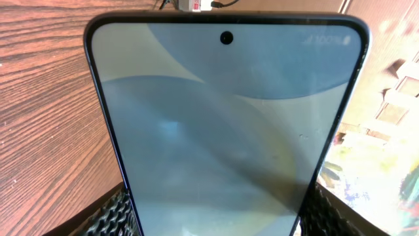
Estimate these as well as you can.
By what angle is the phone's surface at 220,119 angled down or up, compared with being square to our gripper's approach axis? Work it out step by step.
Normal (right, down, forward): (0.01, 0.53, -0.85)
Fingers: (0.01, -0.44, 0.90)
Result: 6 degrees down

